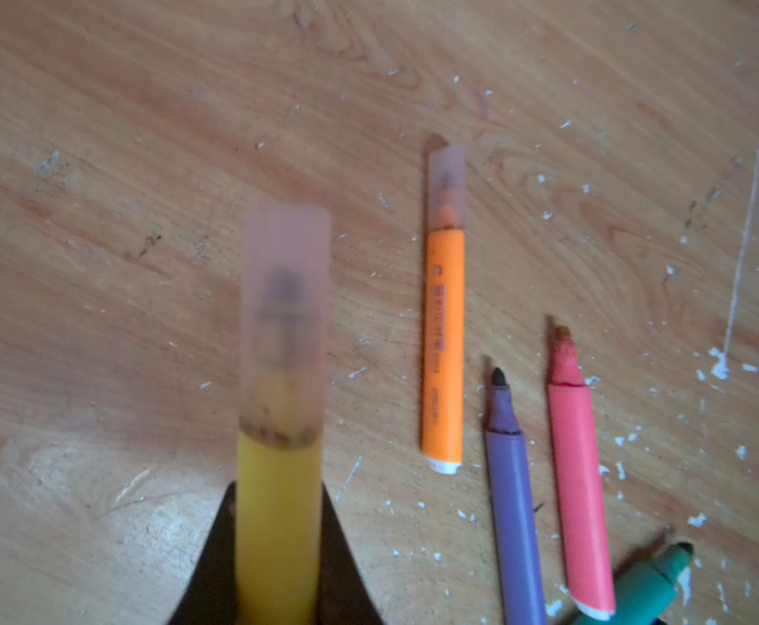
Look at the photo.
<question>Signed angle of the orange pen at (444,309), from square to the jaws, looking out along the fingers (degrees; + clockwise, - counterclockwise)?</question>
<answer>4</answer>
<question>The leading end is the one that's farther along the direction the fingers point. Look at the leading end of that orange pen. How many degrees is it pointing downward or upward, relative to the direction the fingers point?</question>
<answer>60° up</answer>
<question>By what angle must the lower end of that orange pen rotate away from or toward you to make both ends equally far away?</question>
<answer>Turn it 4° away from me</answer>
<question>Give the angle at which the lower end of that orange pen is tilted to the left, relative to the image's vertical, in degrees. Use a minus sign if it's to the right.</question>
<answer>1</answer>
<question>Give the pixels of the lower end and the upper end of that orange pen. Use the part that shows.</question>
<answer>(439,473) and (448,146)</answer>
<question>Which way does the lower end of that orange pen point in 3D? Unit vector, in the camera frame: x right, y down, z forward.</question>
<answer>[-0.04, 1.00, -0.05]</answer>
